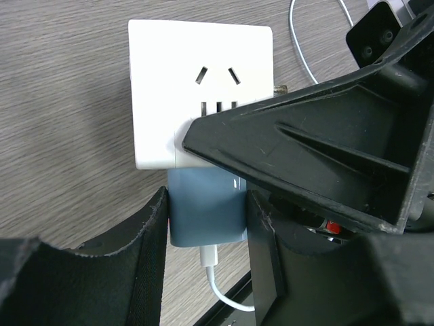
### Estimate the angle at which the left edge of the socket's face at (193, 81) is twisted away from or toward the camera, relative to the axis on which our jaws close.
10° toward.

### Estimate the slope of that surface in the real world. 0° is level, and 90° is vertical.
24°.

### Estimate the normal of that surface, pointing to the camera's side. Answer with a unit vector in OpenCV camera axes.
(0.19, 0.12, -0.97)

